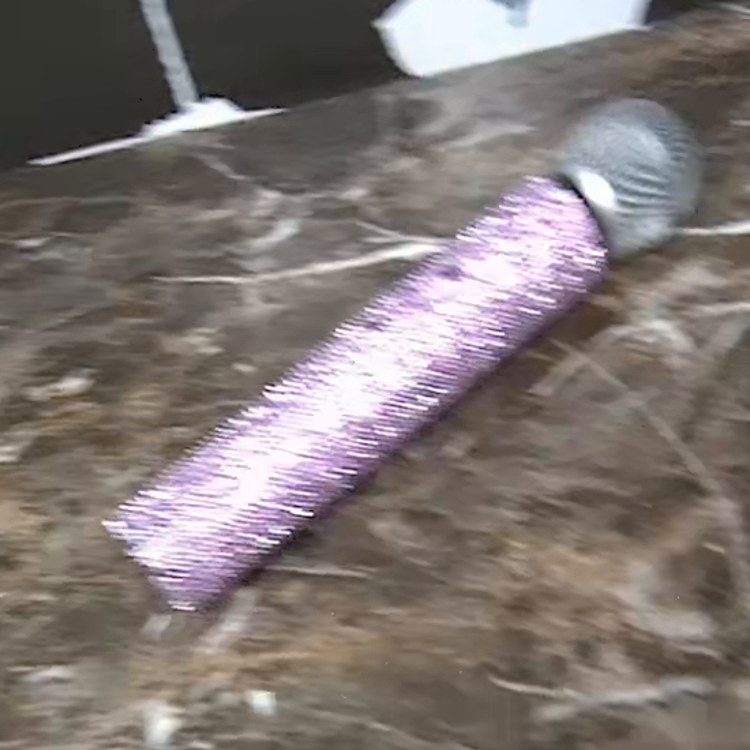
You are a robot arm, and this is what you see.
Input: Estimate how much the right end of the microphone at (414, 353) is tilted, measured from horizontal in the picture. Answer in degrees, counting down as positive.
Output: -39
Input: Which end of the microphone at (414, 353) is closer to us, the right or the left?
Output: The left end.
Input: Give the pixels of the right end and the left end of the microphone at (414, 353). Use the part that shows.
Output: (689, 128) and (145, 574)
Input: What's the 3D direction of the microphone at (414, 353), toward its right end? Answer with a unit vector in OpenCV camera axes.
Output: (0.77, -0.59, 0.25)
